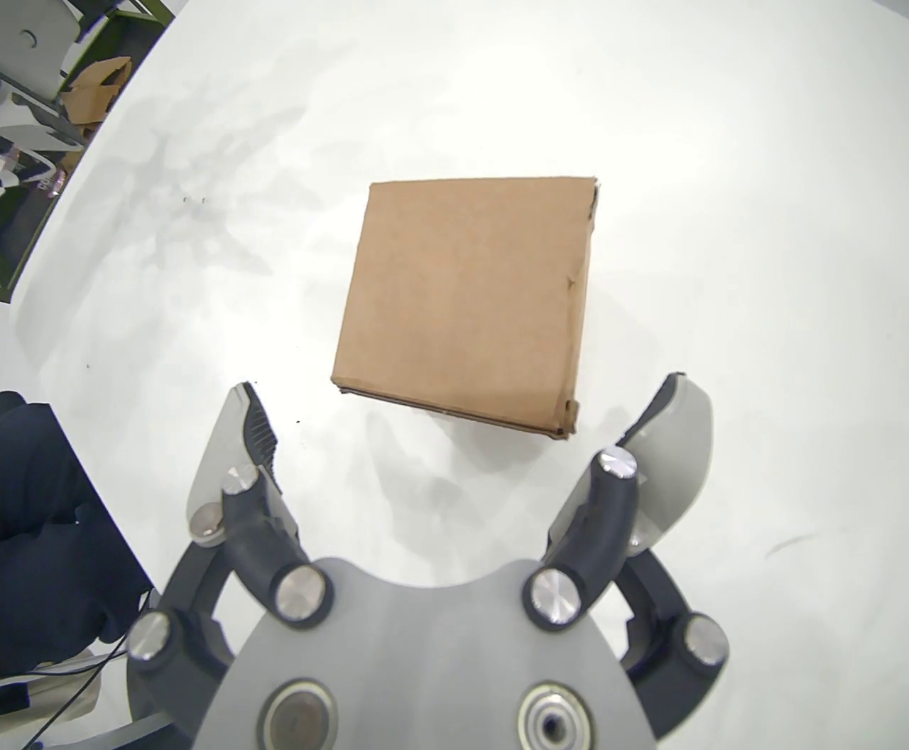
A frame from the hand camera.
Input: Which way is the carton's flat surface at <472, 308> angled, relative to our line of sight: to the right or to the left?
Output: Left.
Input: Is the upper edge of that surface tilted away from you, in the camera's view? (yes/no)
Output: Yes.
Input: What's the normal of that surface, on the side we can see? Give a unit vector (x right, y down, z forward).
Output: (-0.25, -0.09, -0.96)
